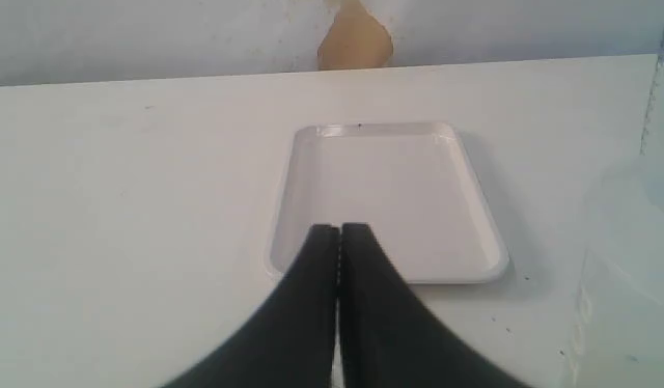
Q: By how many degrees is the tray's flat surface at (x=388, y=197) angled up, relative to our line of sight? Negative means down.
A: 53
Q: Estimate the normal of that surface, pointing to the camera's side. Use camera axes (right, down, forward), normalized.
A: [-0.05, -0.80, -0.60]
